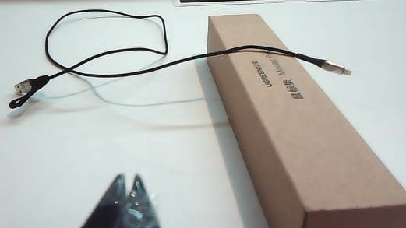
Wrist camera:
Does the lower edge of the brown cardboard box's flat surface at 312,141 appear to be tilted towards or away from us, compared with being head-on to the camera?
towards us
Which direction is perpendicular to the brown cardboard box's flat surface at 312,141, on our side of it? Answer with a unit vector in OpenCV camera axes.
[0.04, -0.79, -0.62]
